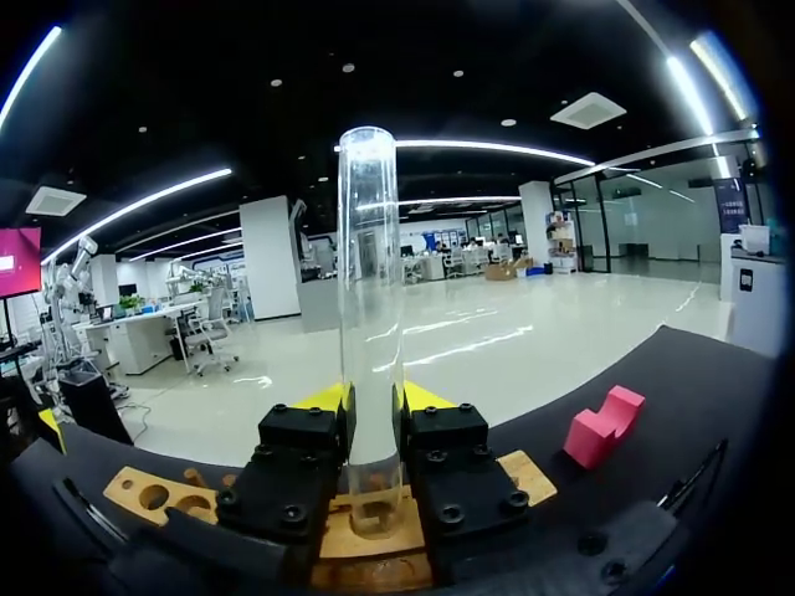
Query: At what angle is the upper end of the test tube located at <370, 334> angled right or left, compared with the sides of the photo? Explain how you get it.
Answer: Ends: upper <369, 127>; lower <377, 537>
Result: 1° left
